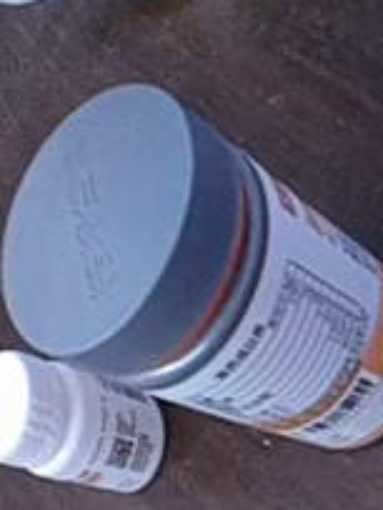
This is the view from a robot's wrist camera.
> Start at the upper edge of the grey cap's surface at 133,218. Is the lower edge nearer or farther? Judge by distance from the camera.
Nearer.
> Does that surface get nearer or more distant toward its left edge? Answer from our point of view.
More distant.
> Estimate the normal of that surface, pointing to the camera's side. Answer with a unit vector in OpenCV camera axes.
[-0.60, -0.33, -0.73]
